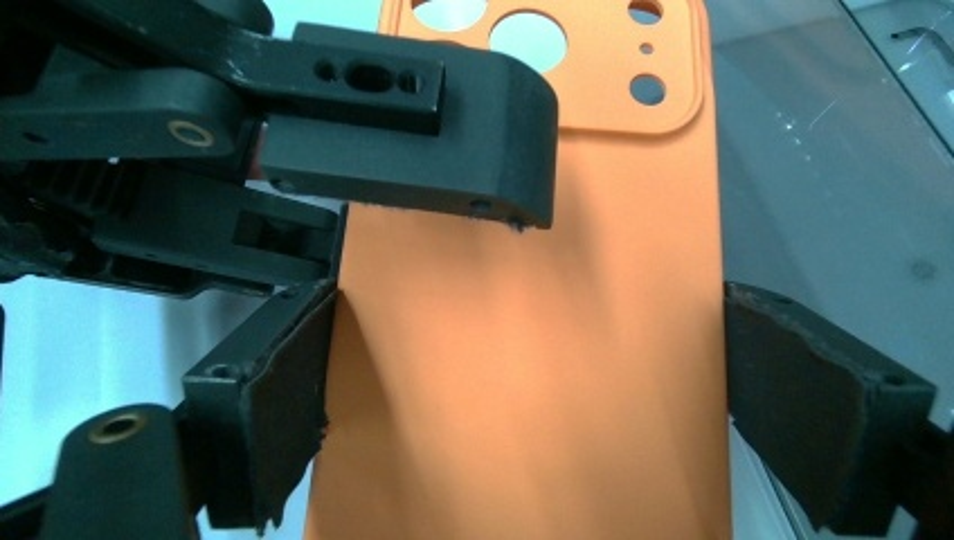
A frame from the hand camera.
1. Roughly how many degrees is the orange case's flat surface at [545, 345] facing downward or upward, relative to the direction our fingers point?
upward by 28 deg
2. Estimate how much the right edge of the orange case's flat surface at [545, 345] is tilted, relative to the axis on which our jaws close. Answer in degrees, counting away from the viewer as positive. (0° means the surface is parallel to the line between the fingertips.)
-2
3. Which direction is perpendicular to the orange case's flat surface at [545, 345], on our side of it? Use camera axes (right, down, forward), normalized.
[-0.02, -0.17, -0.99]
